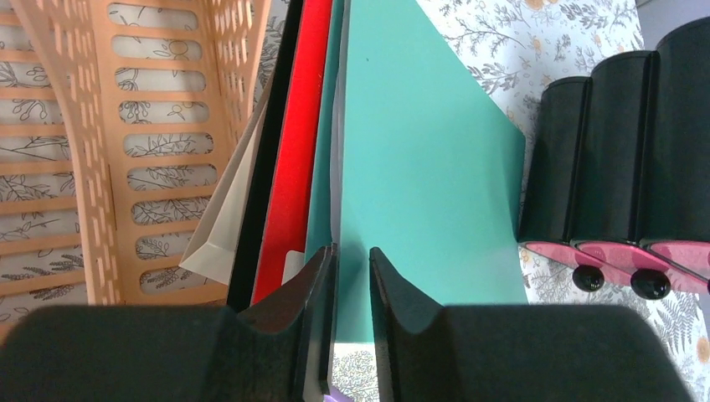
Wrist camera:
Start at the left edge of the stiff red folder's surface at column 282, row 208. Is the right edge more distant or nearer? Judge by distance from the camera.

More distant.

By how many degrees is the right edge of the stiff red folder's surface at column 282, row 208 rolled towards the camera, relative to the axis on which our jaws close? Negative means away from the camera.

-28

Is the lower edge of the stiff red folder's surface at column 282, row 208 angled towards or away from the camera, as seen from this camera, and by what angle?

Towards the camera by 7°.

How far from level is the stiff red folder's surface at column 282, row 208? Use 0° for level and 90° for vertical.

3°.

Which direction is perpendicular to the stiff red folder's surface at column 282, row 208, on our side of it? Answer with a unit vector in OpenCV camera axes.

(0.47, -0.13, -0.87)

